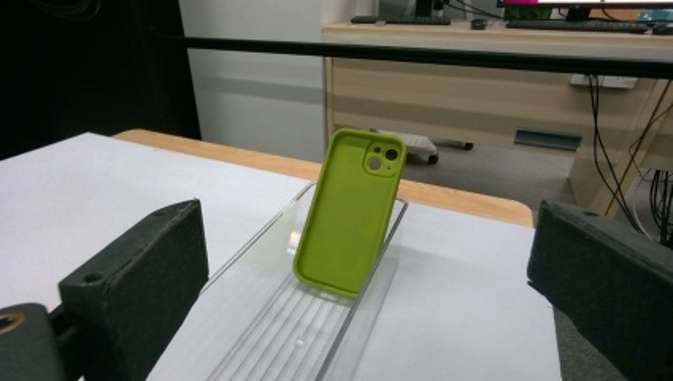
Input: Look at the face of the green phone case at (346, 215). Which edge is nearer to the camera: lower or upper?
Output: lower
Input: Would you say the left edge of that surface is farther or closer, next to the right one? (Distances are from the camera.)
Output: farther
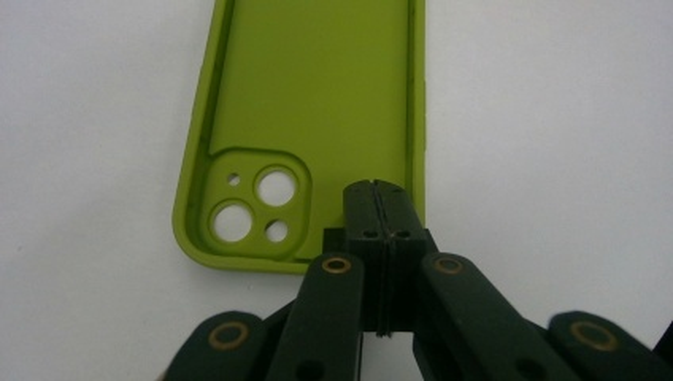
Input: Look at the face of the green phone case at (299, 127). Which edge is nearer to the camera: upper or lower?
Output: lower
